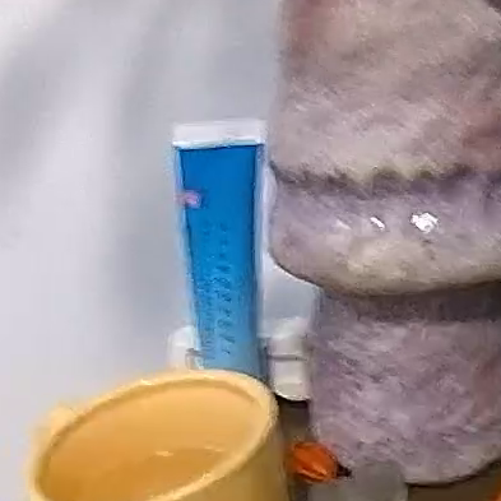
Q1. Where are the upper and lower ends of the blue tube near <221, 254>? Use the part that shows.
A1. <214, 118> and <237, 390>

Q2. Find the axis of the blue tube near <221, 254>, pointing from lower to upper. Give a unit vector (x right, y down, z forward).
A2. [-0.14, -0.96, -0.25]

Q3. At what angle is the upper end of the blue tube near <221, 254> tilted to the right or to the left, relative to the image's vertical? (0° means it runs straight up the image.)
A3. To the left by 5 deg

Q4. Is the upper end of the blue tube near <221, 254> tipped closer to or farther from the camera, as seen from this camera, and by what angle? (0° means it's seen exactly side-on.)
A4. Closer to the camera by 14 deg

